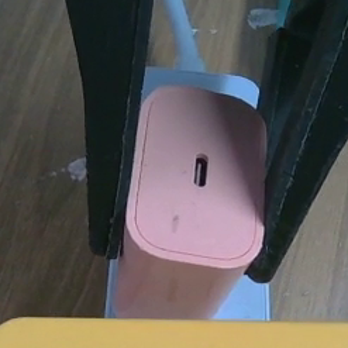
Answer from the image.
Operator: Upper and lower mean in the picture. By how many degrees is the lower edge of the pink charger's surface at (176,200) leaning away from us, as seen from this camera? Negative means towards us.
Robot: -33
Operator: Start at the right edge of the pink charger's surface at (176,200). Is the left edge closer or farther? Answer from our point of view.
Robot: Closer.
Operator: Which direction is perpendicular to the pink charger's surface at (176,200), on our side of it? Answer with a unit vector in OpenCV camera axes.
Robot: (0.17, -0.57, -0.80)
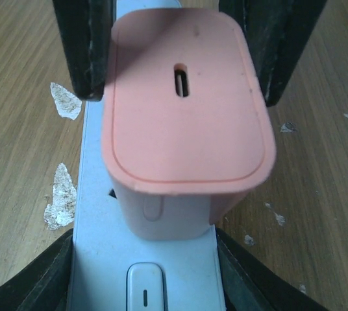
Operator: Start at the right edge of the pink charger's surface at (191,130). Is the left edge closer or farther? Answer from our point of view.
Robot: Closer.
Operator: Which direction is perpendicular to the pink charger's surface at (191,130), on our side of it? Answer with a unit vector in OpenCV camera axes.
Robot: (0.10, -0.45, -0.89)
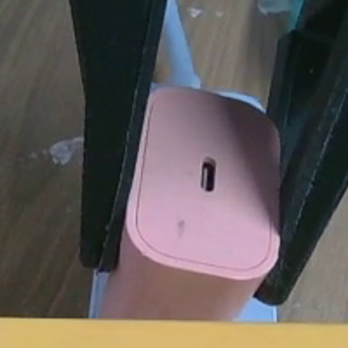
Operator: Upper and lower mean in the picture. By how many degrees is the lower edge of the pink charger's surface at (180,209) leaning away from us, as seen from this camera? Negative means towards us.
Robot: -36
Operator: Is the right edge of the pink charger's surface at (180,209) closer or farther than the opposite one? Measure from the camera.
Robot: Farther.
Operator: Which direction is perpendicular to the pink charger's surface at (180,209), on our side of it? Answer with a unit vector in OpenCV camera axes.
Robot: (0.23, -0.62, -0.75)
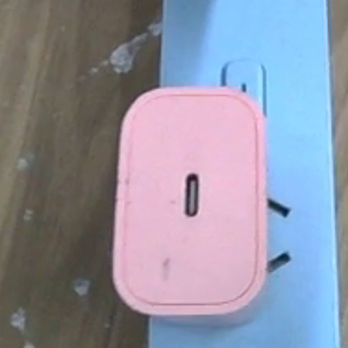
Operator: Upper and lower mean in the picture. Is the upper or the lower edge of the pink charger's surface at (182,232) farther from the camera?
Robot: Upper.
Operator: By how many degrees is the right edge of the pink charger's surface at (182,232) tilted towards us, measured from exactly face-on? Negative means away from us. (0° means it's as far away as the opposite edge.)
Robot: 7
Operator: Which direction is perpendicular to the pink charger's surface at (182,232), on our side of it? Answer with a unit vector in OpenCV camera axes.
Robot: (-0.13, -0.25, -0.96)
